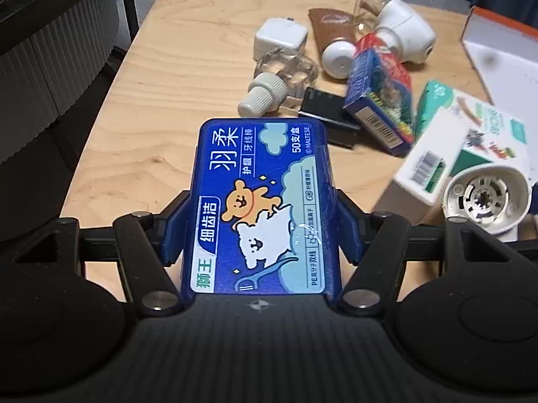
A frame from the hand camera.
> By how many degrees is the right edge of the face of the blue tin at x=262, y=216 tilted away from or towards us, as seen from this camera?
Towards by 1°.
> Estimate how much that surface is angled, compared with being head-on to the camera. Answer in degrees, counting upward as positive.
24
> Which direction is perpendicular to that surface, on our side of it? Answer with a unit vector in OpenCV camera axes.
[0.01, -0.44, -0.90]
